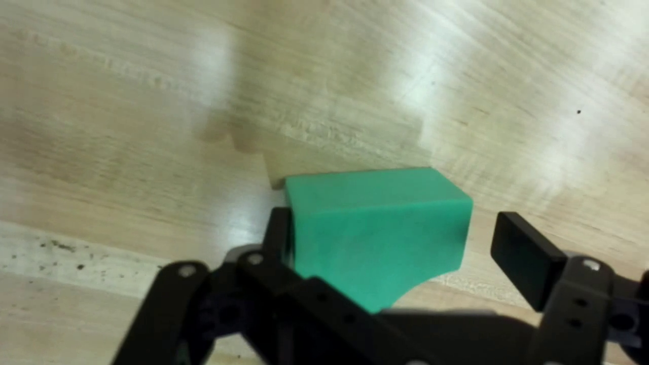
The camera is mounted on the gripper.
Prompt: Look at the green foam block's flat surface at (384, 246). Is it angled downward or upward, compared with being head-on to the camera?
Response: Down

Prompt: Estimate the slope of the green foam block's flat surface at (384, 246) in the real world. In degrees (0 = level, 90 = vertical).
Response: 5 degrees

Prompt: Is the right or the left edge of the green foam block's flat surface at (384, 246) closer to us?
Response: Left

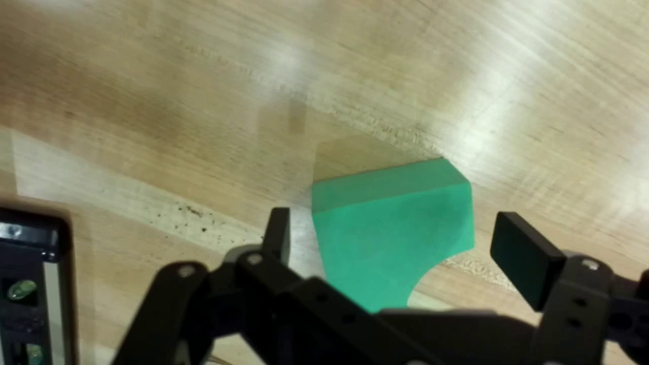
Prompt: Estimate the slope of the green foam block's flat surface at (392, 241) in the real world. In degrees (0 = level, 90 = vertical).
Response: 5 degrees

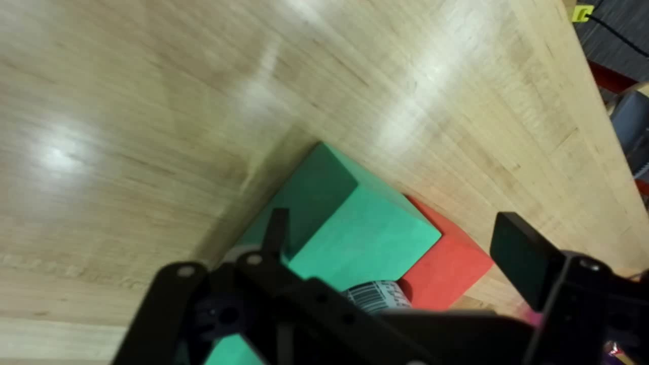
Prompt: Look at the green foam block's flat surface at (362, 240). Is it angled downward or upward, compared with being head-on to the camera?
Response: Down

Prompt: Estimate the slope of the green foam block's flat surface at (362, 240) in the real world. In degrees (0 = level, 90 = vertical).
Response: 1 degree

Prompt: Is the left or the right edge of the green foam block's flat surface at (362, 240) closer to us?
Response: Left

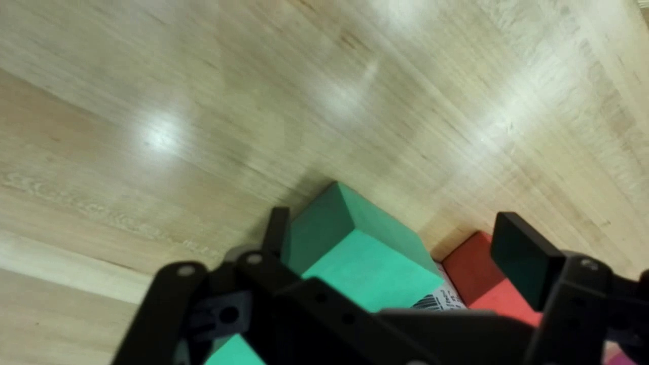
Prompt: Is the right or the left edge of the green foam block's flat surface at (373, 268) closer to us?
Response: Left

